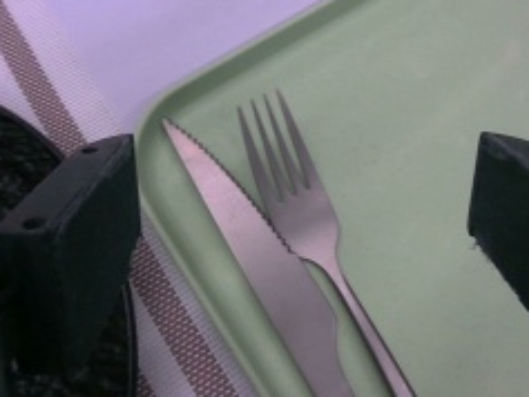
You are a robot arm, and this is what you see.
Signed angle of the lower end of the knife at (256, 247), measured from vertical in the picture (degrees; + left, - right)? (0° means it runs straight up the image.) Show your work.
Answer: Ends: lower (351, 393); upper (171, 116)
Result: -33
